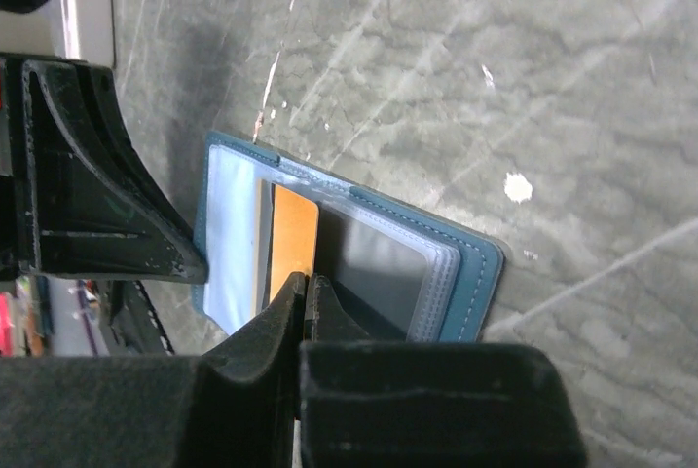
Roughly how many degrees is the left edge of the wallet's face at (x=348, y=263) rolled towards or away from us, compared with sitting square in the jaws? 47 degrees away from us.
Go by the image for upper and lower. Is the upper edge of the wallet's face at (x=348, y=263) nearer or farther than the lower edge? Nearer.
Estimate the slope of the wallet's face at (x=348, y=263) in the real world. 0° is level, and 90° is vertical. 2 degrees.
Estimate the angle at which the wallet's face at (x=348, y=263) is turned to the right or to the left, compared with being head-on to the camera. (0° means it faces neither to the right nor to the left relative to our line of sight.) 46 degrees to the left.
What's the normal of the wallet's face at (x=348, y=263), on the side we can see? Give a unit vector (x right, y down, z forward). x=-0.70, y=0.12, z=-0.70
